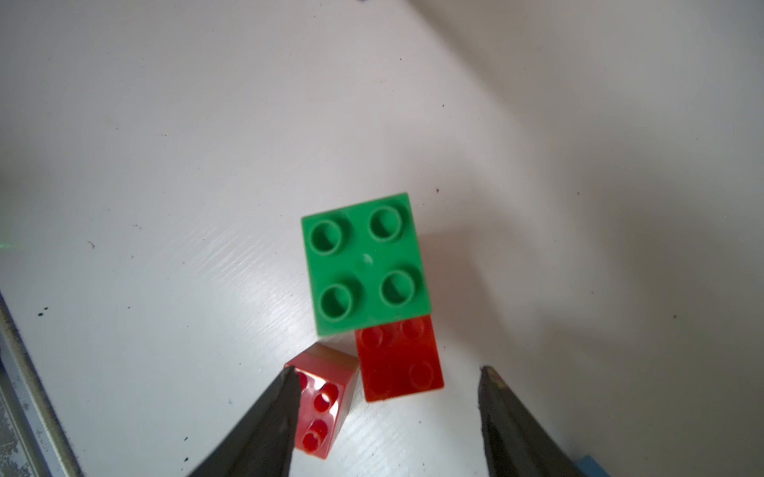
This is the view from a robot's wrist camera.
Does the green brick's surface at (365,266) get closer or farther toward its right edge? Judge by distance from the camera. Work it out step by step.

Normal (right, down, forward): [-0.08, -0.07, -0.99]
Result: Closer

